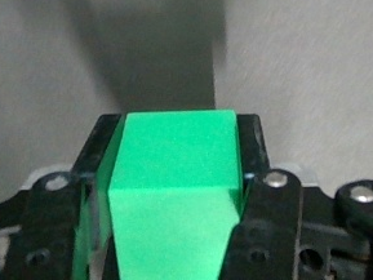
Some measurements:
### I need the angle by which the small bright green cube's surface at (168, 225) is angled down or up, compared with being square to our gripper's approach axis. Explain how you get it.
Normal (right, down, forward): [-0.04, 0.57, -0.82]
Fingers: [0.05, -0.39, 0.92]
Result: 11 degrees down

